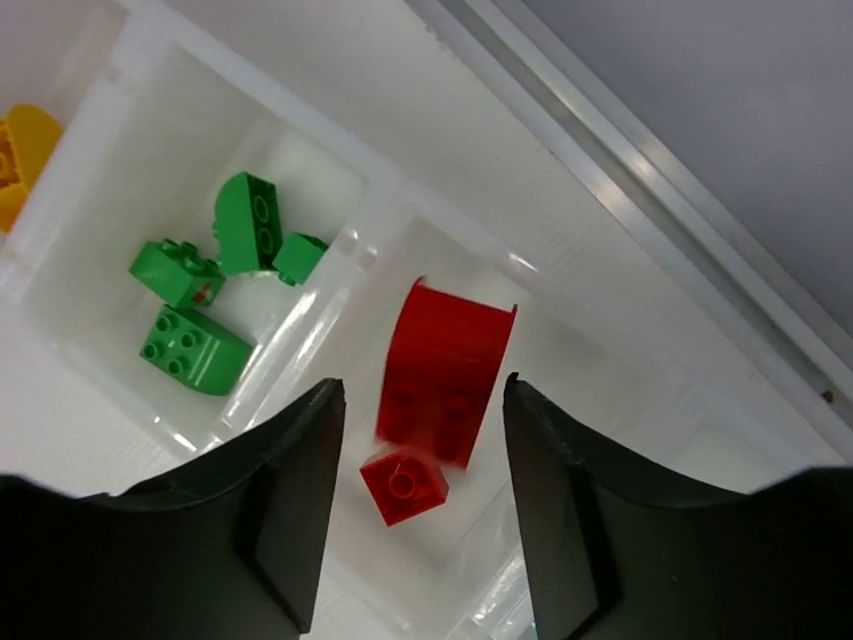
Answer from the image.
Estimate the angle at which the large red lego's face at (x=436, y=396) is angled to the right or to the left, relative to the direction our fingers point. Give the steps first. Normal (right, down, forward): x=-0.16, y=0.38, z=-0.91
Fingers: x=0.00, y=-0.76, z=0.65
Result: left by 10°
